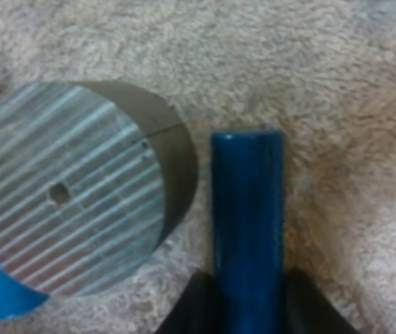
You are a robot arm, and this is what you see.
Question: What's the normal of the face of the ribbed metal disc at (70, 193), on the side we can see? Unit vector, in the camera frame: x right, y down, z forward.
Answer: (-0.23, 0.21, -0.95)

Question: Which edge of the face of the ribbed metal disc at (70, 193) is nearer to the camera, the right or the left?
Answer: right

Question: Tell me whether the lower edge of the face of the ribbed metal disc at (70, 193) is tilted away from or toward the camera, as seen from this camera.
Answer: away

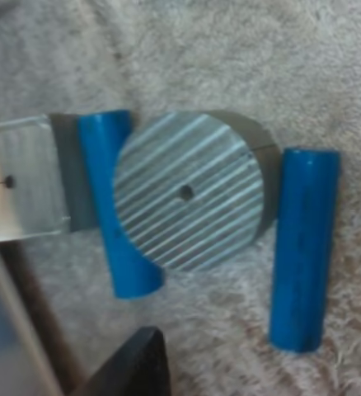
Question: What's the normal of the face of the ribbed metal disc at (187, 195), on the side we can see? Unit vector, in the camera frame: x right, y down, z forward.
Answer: (-0.41, 0.15, -0.90)

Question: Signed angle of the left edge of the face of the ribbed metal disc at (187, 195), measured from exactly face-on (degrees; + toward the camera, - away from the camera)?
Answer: -24

